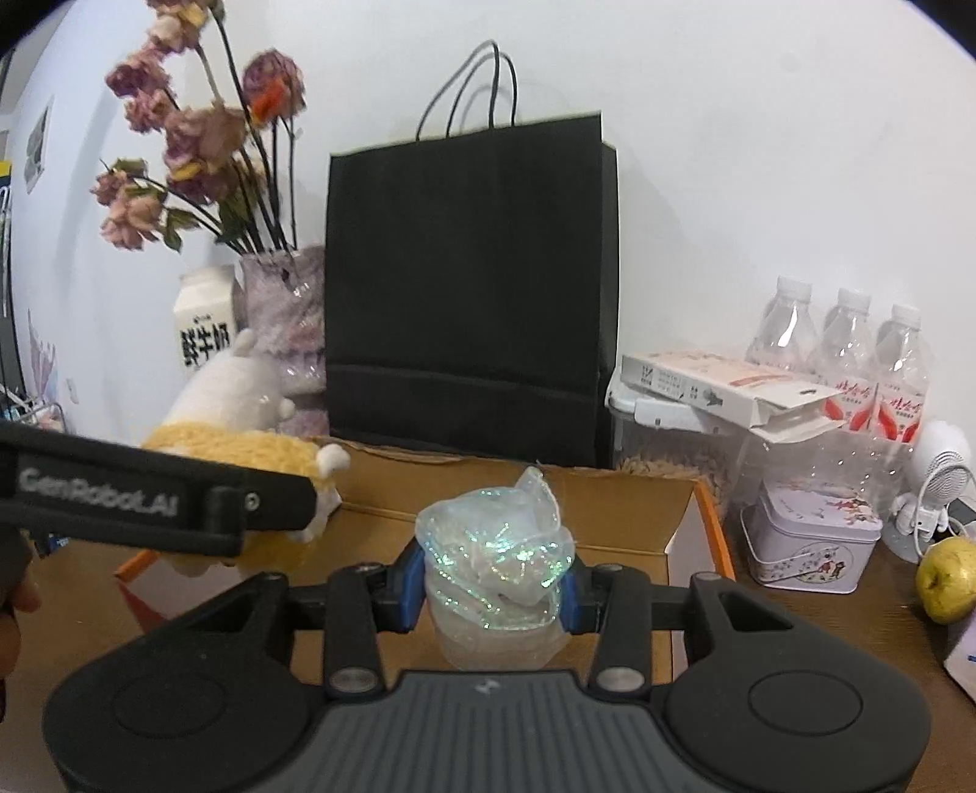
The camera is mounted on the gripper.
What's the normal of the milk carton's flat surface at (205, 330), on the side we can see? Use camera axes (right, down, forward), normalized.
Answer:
x=0.27, y=0.25, z=-0.93
